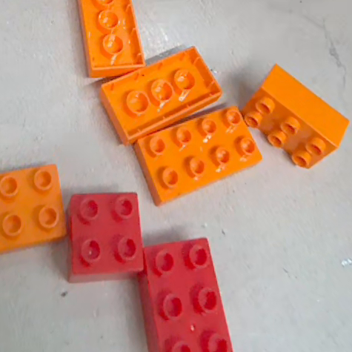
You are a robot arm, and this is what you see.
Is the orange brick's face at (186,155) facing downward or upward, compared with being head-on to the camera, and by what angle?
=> upward by 22°
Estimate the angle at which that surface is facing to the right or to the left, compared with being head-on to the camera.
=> to the right by 17°
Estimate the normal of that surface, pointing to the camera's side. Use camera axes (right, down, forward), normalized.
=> x=0.25, y=-0.34, z=-0.91
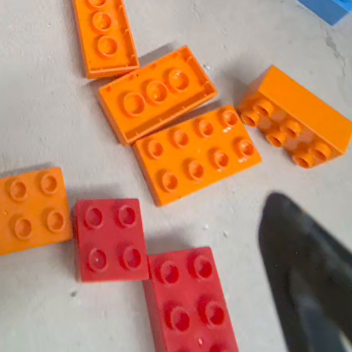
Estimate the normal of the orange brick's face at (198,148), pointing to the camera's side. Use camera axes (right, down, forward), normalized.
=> x=0.32, y=-0.15, z=-0.94
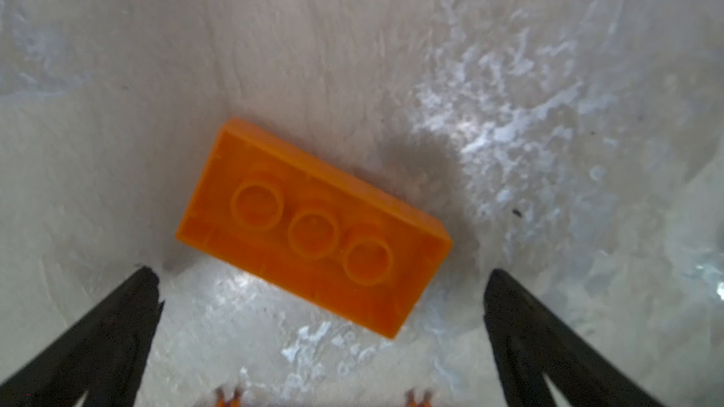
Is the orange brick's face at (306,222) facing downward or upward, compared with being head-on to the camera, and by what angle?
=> downward by 29°
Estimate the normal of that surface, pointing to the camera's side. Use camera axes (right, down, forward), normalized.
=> x=0.11, y=0.44, z=-0.89
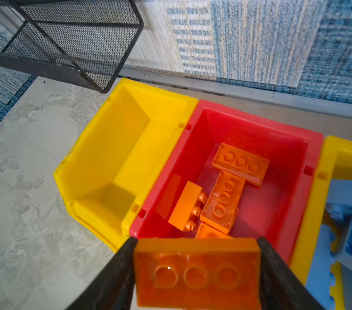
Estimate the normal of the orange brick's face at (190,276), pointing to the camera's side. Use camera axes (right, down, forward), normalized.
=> x=-0.12, y=0.05, z=-0.99
